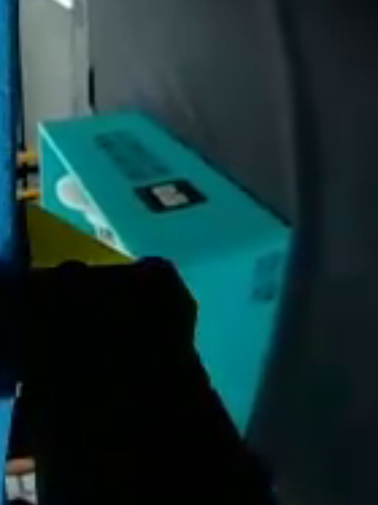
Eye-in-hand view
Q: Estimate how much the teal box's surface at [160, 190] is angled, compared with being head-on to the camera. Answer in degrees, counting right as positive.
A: 2
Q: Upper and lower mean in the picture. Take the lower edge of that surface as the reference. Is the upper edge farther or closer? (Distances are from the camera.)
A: Farther
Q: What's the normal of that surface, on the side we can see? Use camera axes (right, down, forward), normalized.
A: (0.04, -0.84, -0.55)
